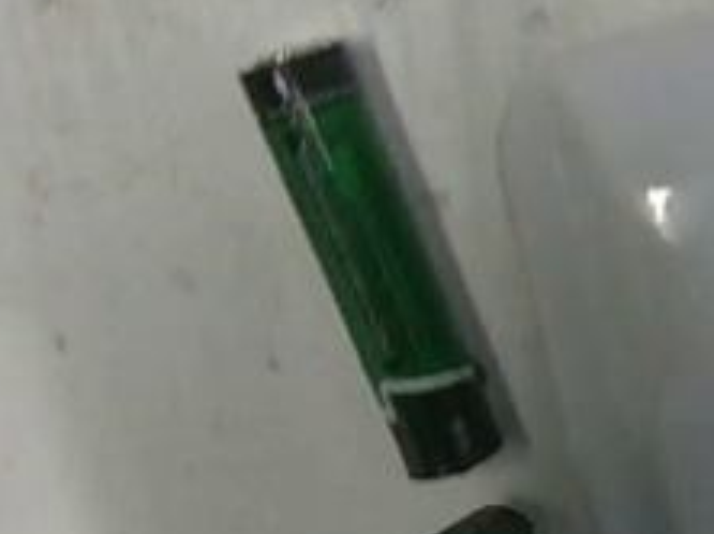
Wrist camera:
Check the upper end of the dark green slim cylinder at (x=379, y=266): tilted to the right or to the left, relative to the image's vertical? to the left
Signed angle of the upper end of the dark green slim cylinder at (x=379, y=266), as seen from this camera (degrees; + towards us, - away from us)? 7
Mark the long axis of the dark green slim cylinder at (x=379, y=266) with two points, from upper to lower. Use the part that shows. (x=290, y=51) and (x=464, y=469)
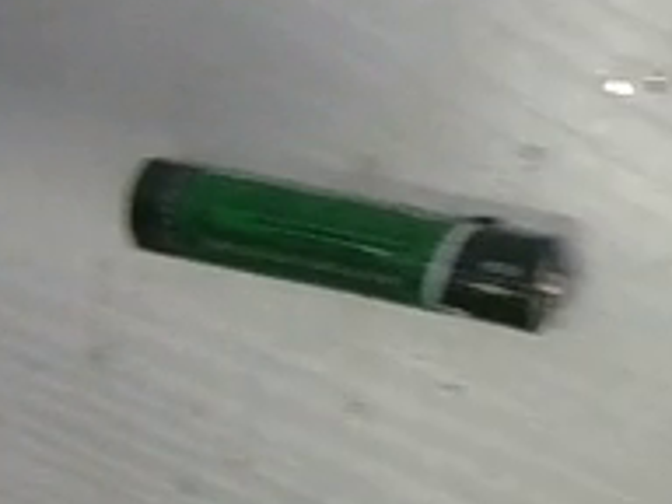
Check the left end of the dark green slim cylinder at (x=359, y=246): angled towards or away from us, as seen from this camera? away from us
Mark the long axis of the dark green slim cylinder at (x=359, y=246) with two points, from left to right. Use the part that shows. (x=131, y=199) and (x=568, y=289)
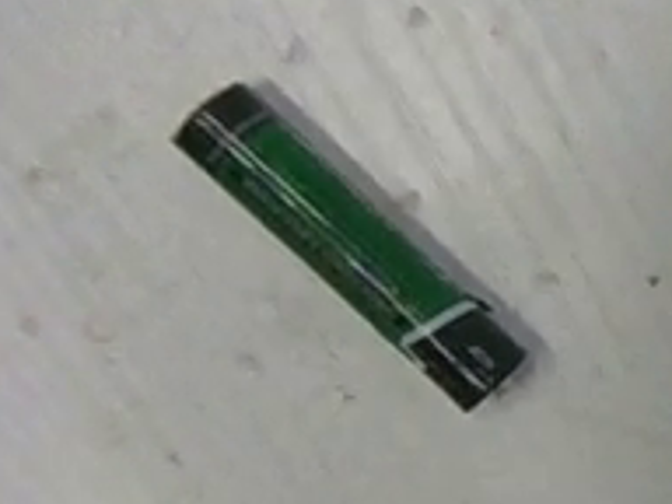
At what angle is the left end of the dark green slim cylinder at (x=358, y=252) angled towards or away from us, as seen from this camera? away from us by 4°
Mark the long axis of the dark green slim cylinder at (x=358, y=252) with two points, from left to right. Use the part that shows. (x=200, y=106) and (x=503, y=385)
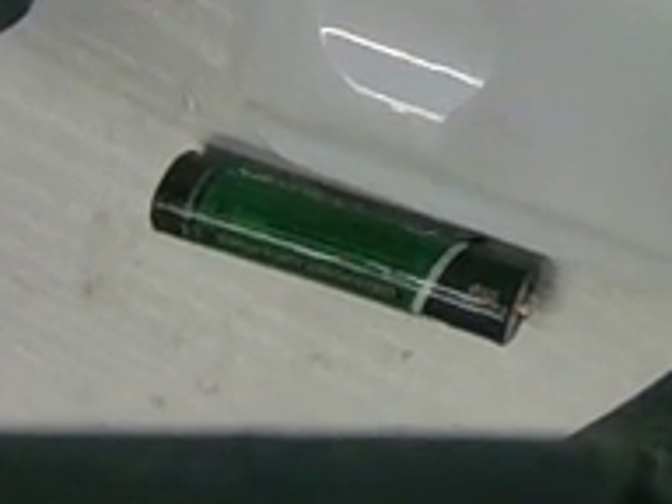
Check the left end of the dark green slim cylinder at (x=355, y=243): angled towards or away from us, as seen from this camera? away from us
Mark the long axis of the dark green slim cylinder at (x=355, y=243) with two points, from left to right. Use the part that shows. (x=163, y=178) and (x=535, y=303)
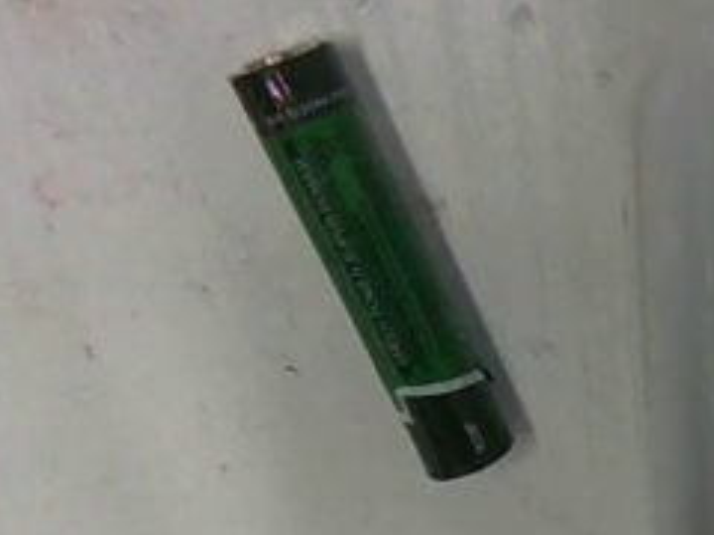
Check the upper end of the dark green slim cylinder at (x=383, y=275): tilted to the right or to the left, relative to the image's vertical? to the left
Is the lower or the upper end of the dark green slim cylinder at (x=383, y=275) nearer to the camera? the upper end
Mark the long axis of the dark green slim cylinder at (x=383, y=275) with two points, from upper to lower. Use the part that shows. (x=271, y=57) and (x=483, y=467)
